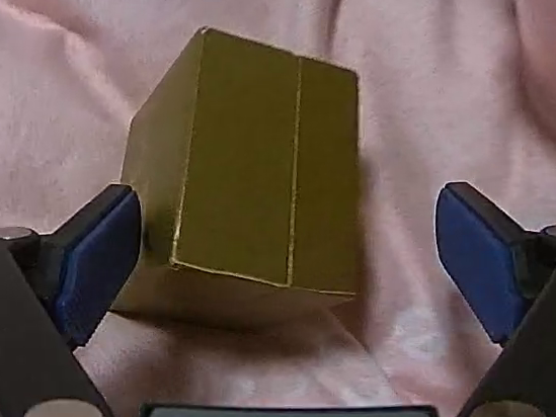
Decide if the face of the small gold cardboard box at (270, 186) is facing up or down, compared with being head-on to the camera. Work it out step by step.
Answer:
Normal (right, down, forward): [0.39, -0.25, -0.89]
Result: Up
